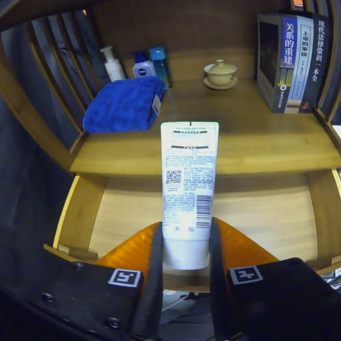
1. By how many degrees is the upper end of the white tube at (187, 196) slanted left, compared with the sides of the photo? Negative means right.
-1
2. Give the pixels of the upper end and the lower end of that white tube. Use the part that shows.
(189, 121) and (185, 270)
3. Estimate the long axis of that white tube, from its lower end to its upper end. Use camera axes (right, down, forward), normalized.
[0.03, -1.00, 0.06]
